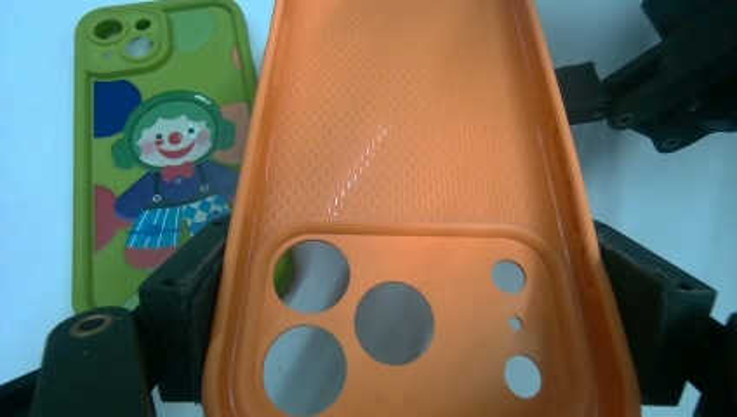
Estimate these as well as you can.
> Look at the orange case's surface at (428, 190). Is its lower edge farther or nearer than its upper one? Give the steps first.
Normal (right, down, forward): [0.03, -0.42, -0.91]
Result: Nearer
